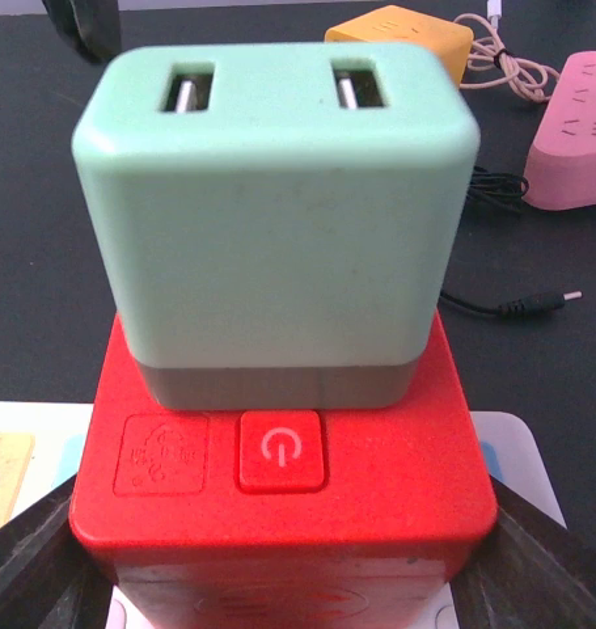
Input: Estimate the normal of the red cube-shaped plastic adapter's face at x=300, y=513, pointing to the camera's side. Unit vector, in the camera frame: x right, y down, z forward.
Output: (0.03, -0.67, -0.74)
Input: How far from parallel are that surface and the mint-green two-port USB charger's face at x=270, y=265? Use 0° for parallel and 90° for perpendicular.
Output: 88 degrees
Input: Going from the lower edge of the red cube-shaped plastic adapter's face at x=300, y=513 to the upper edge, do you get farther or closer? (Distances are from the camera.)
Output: farther
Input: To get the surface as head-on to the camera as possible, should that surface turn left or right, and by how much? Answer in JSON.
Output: {"turn": "left", "degrees": 2}
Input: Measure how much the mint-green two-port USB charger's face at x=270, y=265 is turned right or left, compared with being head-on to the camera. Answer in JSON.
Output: {"direction": "right", "degrees": 1}
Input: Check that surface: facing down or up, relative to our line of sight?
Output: down
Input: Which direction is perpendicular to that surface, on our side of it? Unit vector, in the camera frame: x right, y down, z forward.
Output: (0.05, 0.71, -0.70)
